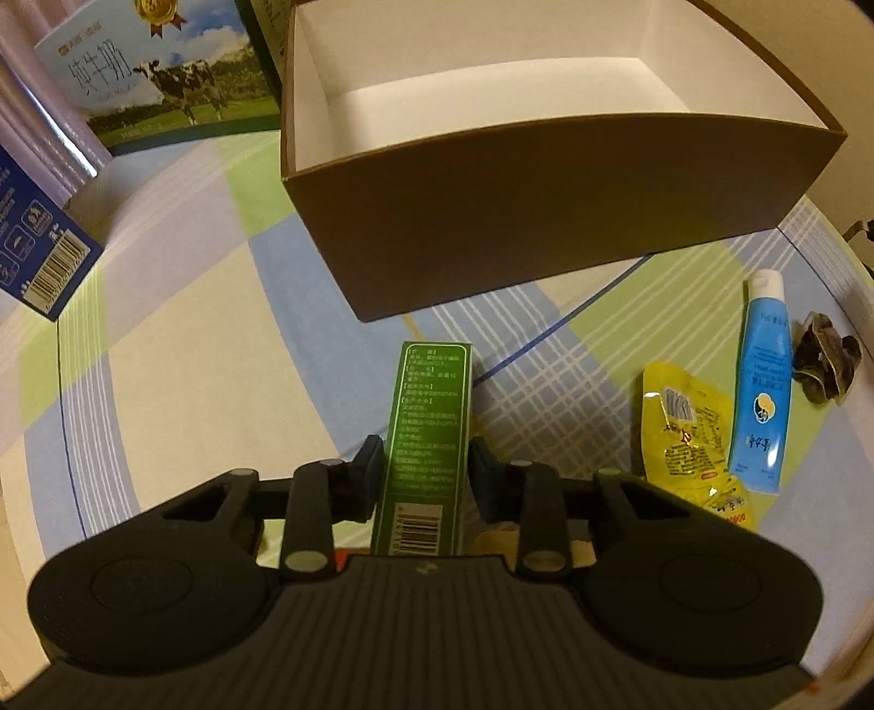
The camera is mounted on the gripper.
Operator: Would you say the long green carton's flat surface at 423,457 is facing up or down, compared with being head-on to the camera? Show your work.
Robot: Normal (right, down, forward): x=-0.01, y=-0.53, z=-0.85
Result: up
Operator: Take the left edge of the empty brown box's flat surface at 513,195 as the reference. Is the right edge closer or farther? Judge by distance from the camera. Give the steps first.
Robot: Normal (right, down, forward): x=0.24, y=0.91, z=-0.34
Result: farther
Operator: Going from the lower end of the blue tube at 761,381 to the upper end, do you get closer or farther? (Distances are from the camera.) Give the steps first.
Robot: Ends: upper 762,268; lower 743,491
Axis, lower to upper (right, down, forward): x=0.23, y=-0.96, z=0.14
Result: farther
